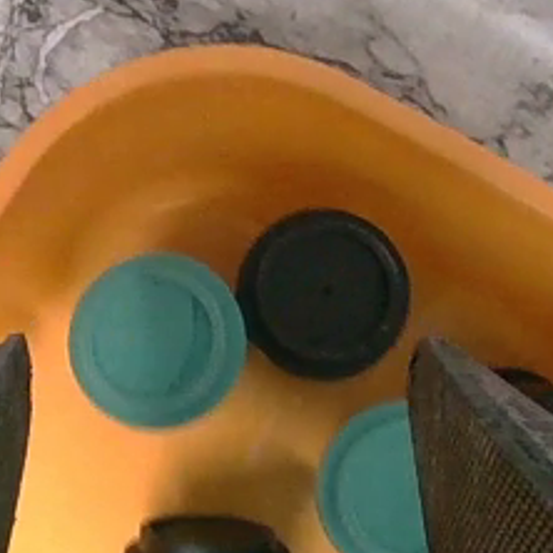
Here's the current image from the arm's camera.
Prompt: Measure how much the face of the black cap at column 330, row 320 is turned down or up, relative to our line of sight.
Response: 8° up

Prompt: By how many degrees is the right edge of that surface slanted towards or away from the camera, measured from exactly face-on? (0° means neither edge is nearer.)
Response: 8° away from the camera

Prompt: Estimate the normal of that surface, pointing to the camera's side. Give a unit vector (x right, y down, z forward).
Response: x=0.08, y=-0.18, z=-0.98

